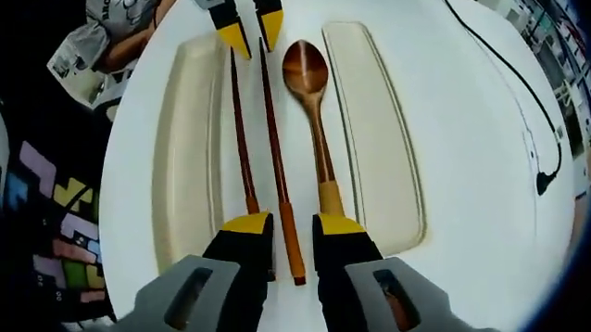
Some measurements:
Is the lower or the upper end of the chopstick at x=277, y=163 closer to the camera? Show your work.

Ends: upper x=260, y=38; lower x=300, y=285
Axis, lower to upper (right, down, forward): [-0.18, -0.95, 0.26]
Result: lower

